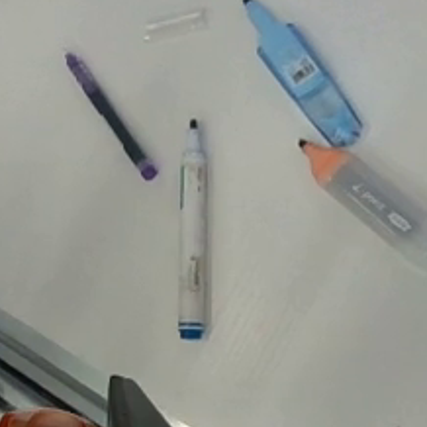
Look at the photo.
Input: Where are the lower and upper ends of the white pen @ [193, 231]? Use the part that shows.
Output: [190, 339] and [195, 120]
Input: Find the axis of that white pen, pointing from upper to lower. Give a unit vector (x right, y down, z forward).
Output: x=-0.01, y=0.97, z=-0.24
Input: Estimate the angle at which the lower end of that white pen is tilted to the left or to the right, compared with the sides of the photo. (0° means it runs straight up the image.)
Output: To the left by 1 degree
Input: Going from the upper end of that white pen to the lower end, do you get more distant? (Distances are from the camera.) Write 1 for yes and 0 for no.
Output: 0
